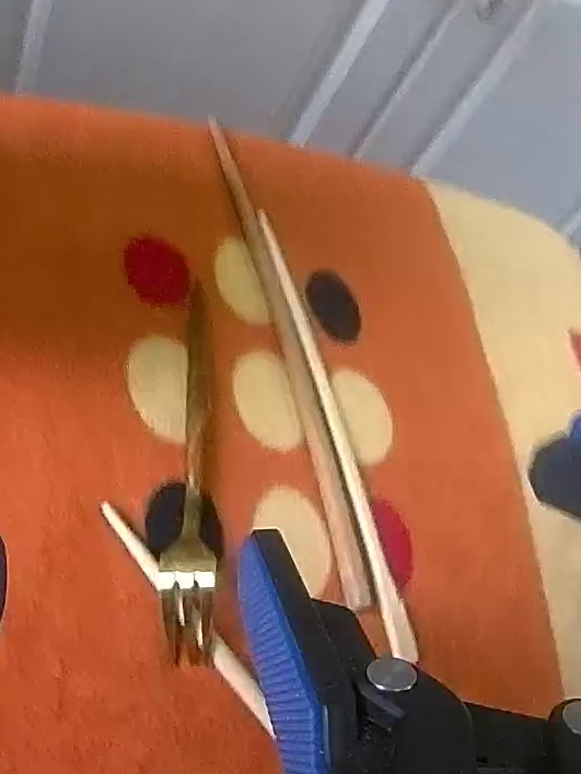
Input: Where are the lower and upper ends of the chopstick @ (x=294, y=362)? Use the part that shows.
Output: (x=361, y=610) and (x=211, y=119)
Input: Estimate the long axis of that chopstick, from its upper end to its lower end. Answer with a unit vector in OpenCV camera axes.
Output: [0.26, 0.89, -0.38]
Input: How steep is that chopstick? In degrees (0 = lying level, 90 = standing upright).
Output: 0 deg.
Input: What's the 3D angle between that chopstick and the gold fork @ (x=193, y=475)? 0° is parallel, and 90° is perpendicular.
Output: 16 deg.
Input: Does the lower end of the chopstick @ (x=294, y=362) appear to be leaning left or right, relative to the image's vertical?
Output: Right.
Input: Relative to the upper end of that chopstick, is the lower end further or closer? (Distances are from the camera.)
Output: Closer.
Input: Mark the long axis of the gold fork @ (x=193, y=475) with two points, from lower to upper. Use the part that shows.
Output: (x=182, y=663) and (x=200, y=285)
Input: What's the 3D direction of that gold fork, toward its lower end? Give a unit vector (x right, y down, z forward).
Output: [0.04, 0.85, -0.53]
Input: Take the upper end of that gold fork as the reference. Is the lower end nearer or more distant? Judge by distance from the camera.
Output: Nearer.
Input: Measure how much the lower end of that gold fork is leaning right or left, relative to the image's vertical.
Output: Left by 3 deg.
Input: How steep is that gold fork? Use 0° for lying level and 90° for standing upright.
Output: 2 deg.
